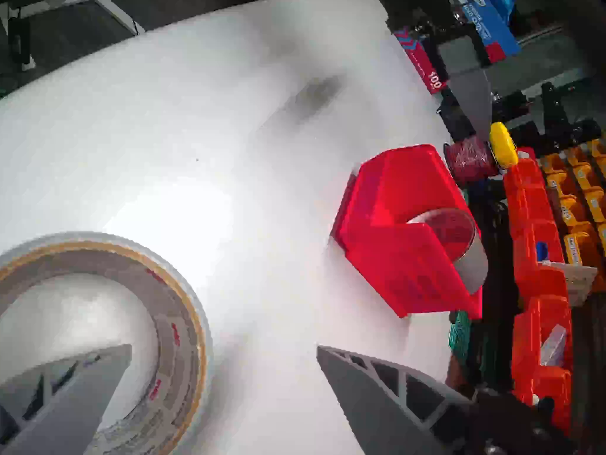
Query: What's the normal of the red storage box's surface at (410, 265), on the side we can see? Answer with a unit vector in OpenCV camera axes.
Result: (-0.36, 0.69, -0.63)
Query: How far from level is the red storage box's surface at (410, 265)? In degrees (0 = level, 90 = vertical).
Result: 87°
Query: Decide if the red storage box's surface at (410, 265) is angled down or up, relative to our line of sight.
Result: down
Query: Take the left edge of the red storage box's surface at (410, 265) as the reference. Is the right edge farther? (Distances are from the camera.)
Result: nope
